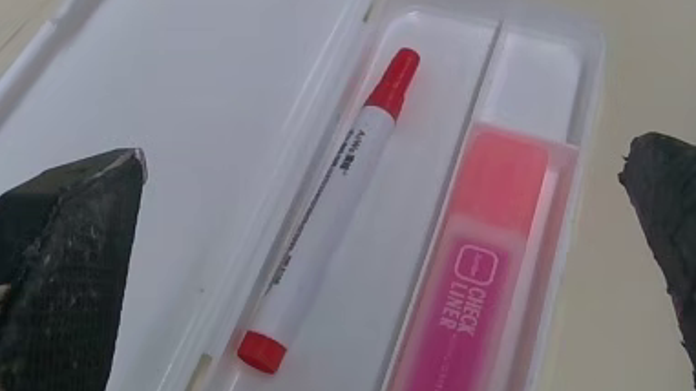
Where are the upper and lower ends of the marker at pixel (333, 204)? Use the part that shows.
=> (408, 49) and (253, 367)
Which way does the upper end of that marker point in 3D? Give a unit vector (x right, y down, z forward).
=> x=0.40, y=-0.82, z=0.41
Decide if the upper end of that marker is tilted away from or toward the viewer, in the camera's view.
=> Away.
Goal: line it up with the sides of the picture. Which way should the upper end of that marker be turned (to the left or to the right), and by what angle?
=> Turn it 26° left.
